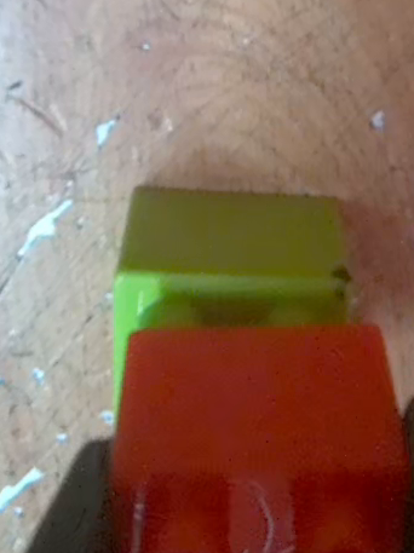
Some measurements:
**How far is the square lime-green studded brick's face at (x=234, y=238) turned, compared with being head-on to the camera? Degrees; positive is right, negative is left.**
4

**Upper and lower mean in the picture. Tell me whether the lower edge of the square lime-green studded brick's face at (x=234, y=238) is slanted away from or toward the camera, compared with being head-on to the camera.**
toward the camera

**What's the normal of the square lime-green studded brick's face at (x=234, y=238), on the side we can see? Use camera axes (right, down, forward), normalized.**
[0.03, -0.77, -0.64]

